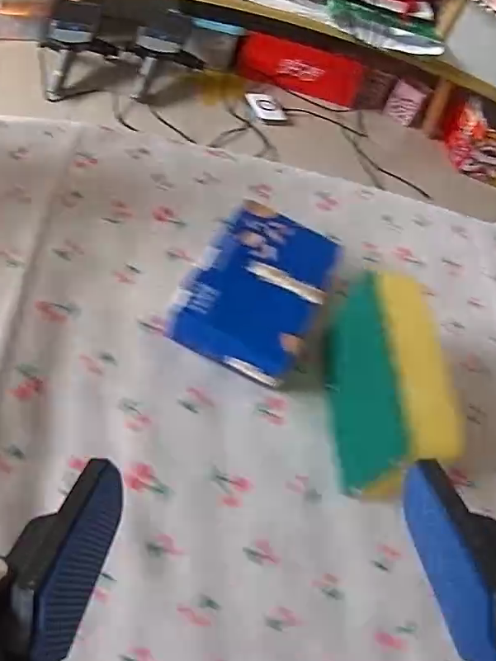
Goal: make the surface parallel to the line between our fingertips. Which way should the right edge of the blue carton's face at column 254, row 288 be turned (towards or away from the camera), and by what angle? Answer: turn it 16° towards the camera
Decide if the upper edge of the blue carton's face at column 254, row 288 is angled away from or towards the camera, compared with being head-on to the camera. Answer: away
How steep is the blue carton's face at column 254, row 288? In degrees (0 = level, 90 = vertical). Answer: 1°
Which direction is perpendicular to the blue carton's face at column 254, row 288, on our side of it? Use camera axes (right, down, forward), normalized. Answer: (0.27, -0.52, -0.81)
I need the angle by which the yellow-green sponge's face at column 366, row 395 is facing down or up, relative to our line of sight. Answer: 6° up
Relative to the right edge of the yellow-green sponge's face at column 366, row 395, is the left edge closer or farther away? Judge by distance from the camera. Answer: farther away
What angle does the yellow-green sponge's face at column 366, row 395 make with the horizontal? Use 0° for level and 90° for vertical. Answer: 89°
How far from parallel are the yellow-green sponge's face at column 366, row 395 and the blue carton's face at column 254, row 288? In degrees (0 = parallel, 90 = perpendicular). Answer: 88°
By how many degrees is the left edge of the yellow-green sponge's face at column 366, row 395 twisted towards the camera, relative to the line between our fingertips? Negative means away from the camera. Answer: -72
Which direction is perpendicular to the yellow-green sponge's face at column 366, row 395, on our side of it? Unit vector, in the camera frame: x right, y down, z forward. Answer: (-0.95, -0.11, -0.29)
